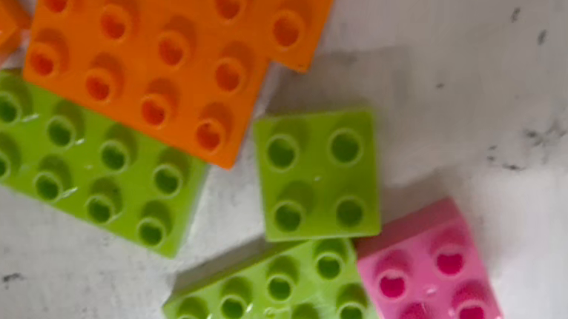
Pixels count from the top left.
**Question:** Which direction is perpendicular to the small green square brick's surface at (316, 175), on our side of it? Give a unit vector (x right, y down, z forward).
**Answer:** x=-0.09, y=0.14, z=-0.99

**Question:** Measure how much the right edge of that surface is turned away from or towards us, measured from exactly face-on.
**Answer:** Towards by 1 degree

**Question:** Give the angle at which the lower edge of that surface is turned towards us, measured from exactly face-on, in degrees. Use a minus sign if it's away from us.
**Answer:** -10

